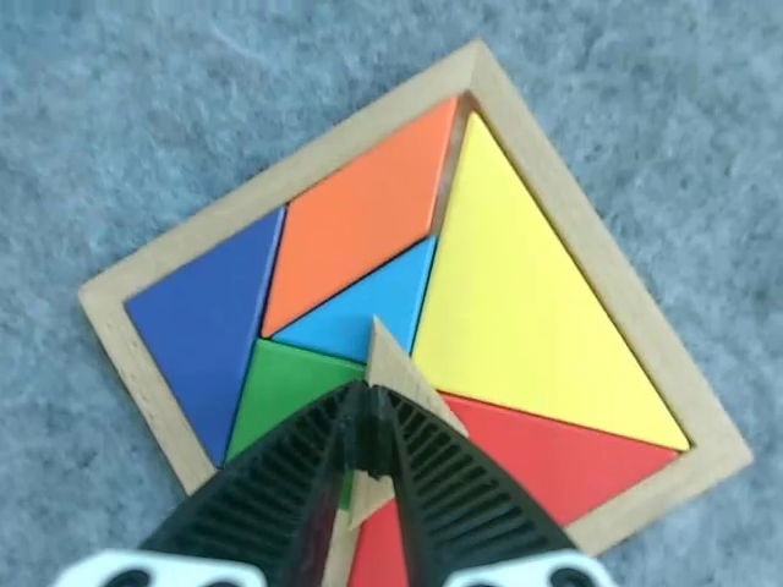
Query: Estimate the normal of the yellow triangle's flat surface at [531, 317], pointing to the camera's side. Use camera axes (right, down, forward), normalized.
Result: x=-0.06, y=-0.04, z=-1.00
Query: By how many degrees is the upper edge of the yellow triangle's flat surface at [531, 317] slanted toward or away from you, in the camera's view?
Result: 0°
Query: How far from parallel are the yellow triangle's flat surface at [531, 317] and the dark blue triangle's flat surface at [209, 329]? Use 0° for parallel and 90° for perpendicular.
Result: 2°
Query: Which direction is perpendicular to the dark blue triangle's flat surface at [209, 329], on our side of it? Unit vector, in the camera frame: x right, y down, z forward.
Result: x=-0.09, y=-0.05, z=-0.99
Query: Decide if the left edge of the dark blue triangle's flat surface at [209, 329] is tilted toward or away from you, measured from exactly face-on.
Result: Away from me
